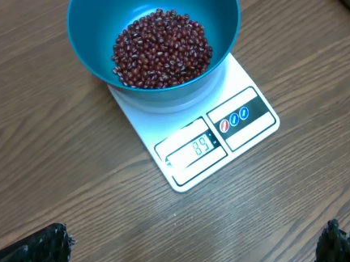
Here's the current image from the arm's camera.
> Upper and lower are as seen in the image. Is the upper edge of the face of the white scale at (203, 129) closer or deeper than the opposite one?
Deeper
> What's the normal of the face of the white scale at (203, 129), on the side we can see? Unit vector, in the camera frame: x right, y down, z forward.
x=-0.02, y=-0.22, z=-0.98
